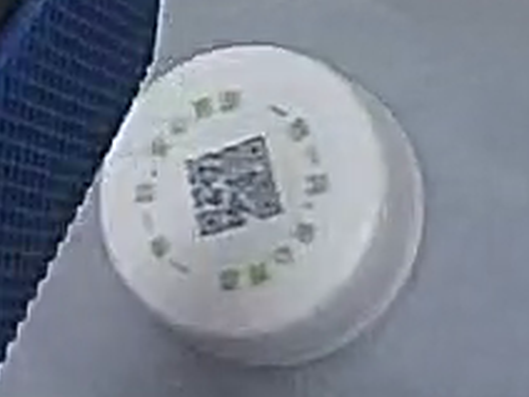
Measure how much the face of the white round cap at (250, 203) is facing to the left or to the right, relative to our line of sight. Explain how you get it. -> Normal (right, down, forward): [-0.40, -0.25, -0.88]
Result: left by 25°
